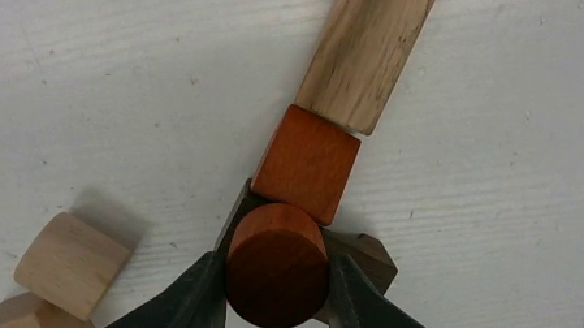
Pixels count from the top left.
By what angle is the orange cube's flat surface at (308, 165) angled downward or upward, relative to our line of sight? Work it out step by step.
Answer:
Normal (right, down, forward): x=0.26, y=-0.28, z=-0.93
Result: up by 16°
